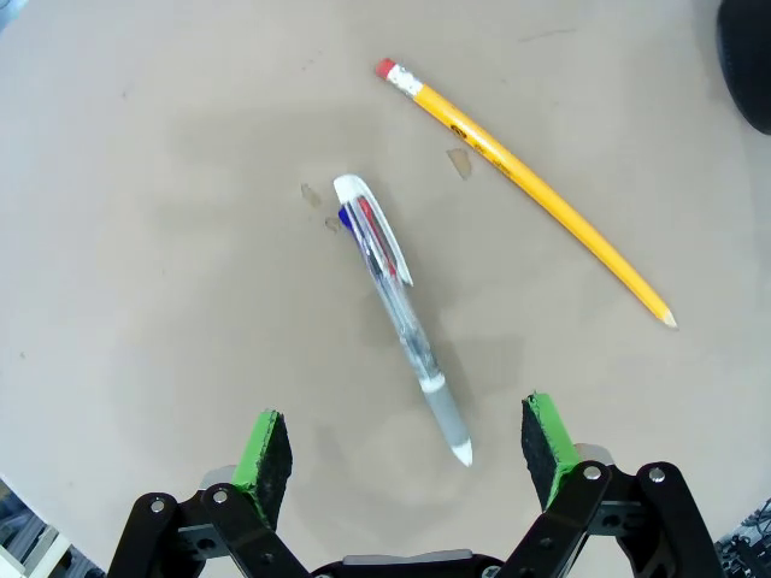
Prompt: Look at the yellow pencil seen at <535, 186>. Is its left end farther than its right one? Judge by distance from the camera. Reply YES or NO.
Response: NO

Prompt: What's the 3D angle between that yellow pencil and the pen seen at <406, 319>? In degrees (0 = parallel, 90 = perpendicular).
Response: 32°

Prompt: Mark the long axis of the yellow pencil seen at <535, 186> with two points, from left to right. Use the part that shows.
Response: <378, 64> and <675, 328>

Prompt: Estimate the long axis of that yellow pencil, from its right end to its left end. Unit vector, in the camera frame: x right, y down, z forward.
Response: x=-0.81, y=-0.54, z=-0.23

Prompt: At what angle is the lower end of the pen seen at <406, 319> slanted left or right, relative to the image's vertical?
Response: right by 22°

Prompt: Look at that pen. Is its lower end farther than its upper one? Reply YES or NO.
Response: YES

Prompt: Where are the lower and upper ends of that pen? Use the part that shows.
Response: <466, 466> and <346, 173>

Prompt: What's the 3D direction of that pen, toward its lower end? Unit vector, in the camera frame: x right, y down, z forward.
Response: x=0.37, y=0.88, z=0.29

